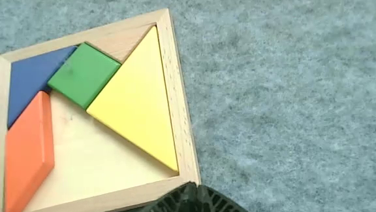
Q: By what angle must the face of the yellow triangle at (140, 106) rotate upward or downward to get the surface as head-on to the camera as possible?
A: turn it 26° down
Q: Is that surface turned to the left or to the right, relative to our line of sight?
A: left
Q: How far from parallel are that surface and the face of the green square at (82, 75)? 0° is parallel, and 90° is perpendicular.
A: 2°
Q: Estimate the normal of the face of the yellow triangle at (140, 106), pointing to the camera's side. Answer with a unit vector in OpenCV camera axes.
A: [-0.22, -0.42, -0.88]
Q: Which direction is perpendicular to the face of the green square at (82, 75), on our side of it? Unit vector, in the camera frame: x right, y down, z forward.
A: [-0.25, -0.42, -0.87]
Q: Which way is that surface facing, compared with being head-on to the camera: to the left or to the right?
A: left
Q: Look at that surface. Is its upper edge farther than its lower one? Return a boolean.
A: true
